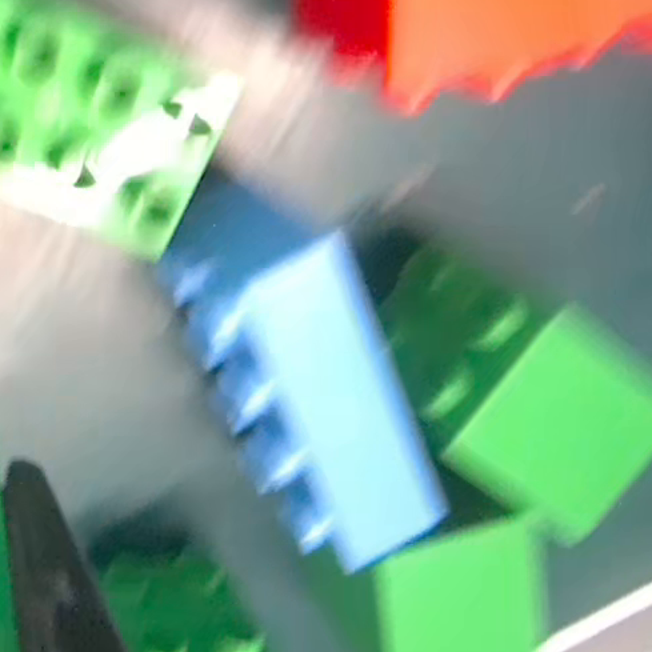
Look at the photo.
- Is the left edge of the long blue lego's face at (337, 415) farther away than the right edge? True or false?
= false
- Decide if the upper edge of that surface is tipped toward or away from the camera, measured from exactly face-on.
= toward
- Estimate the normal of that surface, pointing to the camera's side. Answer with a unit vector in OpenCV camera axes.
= (0.52, 0.45, -0.73)
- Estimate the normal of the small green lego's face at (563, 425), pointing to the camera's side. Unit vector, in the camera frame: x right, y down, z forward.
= (0.44, 0.48, -0.76)
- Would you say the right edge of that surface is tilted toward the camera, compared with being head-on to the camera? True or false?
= false
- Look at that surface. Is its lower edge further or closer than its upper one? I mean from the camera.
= further
